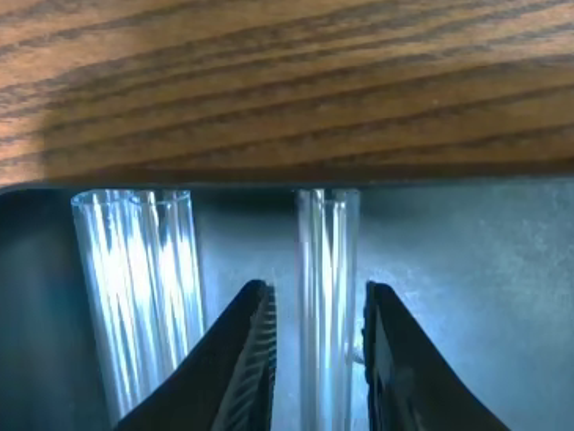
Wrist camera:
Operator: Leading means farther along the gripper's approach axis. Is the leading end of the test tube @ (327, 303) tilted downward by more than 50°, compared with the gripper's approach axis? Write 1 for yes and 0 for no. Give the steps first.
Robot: Ends: upper (330, 189); lower (324, 430)
Axis, lower to upper (right, down, forward): x=0.00, y=-0.95, z=-0.31
Fingers: x=0.11, y=-0.66, z=0.74
Result: 0
